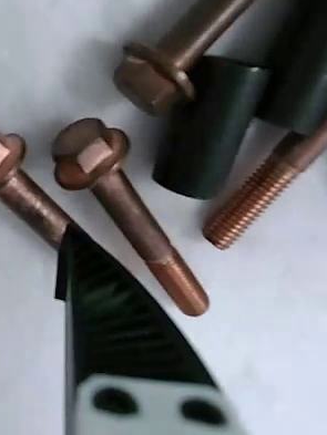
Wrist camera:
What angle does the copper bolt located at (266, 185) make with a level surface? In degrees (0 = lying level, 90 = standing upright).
7 deg
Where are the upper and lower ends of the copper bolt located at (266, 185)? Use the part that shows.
(325, 122) and (211, 242)
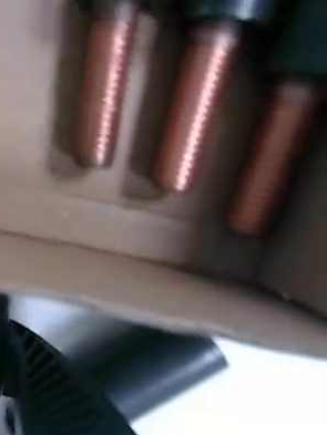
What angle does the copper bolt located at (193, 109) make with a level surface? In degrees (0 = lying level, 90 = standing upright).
1 deg
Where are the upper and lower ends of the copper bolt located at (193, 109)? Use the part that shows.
(217, 19) and (170, 190)
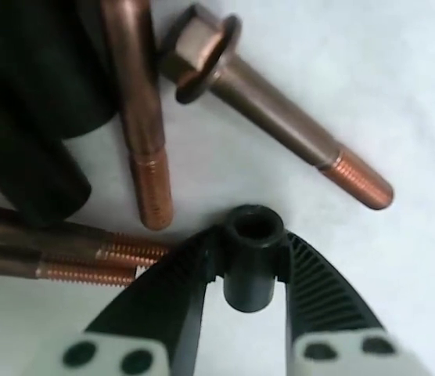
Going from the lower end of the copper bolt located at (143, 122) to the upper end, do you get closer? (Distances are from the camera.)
Yes
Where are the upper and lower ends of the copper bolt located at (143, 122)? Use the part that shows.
(123, 0) and (159, 229)
